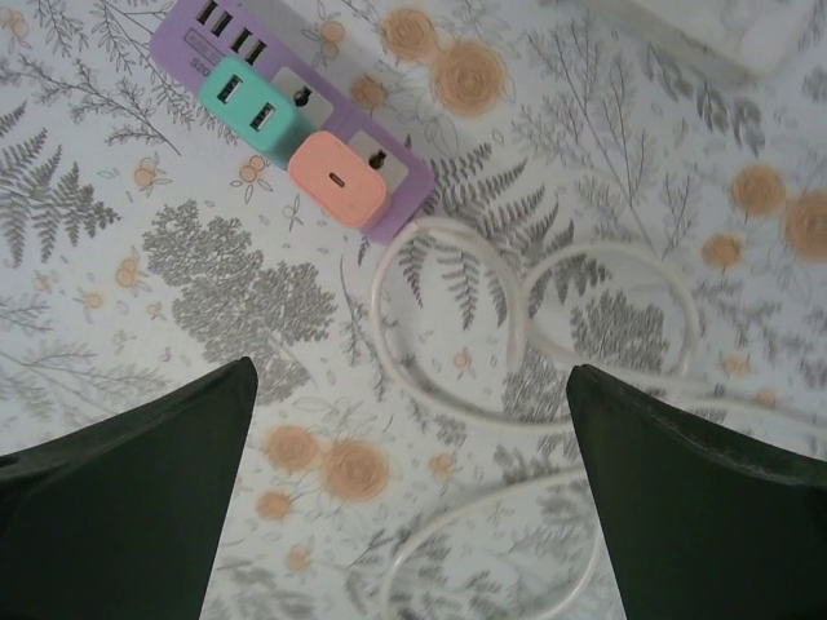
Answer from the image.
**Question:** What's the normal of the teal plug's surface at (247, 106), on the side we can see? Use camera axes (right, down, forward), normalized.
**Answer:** x=-0.03, y=0.12, z=-0.99

